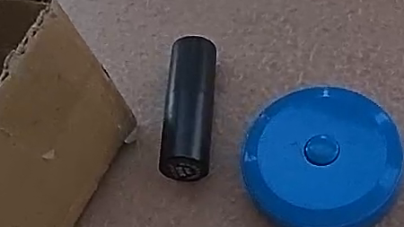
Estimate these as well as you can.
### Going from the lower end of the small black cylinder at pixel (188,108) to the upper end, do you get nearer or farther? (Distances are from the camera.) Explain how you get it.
Ends: upper (194,36); lower (183,181)
Axis, lower to upper (right, down, forward): (0.05, -0.83, 0.55)
Result: Farther.

